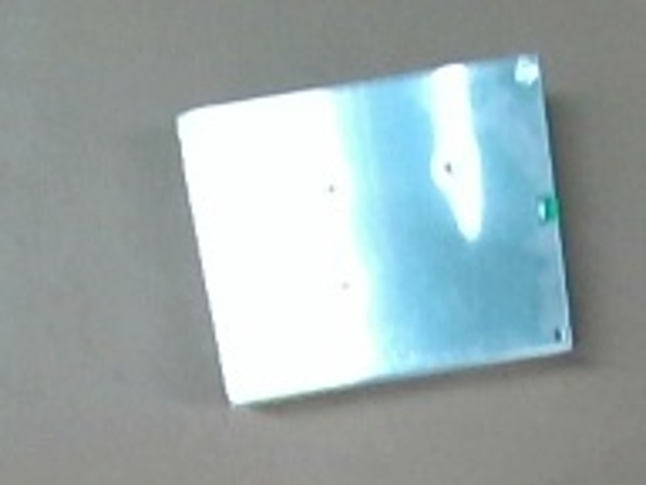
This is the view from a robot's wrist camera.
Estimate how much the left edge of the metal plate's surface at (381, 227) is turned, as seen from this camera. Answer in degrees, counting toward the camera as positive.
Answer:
-3
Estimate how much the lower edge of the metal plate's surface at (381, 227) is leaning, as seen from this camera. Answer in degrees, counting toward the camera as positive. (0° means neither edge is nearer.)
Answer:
7
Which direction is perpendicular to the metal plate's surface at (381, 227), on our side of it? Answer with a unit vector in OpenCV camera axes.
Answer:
(-0.09, -0.11, -0.99)
